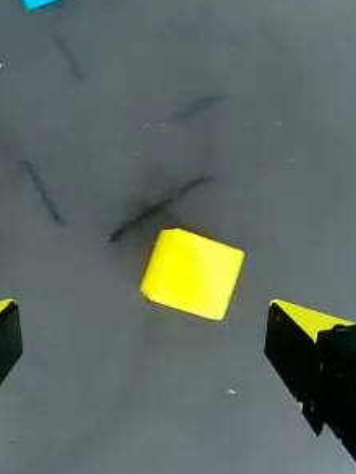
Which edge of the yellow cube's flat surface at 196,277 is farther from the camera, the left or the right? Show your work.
Normal (right, down, forward): [0.20, -0.03, -0.98]
Result: the right edge
